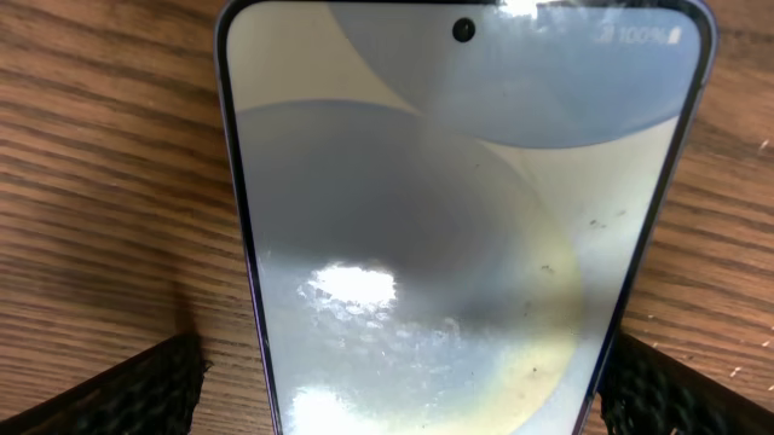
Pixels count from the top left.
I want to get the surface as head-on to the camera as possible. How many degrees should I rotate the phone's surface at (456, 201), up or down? turn it up by 22°
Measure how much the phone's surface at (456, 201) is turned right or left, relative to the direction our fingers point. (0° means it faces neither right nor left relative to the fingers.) left by 1°
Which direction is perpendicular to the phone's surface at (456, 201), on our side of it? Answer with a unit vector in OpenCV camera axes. [-0.03, 0.41, -0.91]
